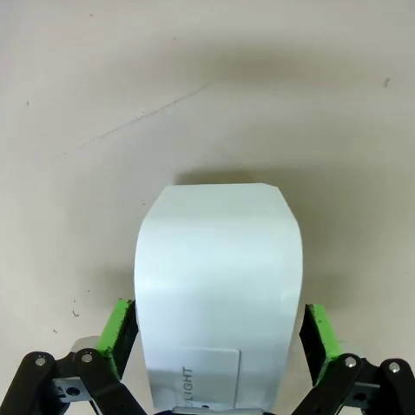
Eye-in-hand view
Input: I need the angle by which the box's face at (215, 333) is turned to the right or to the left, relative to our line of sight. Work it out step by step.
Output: Normal (right, down, forward): x=-0.02, y=0.22, z=-0.97
Result: 0 deg
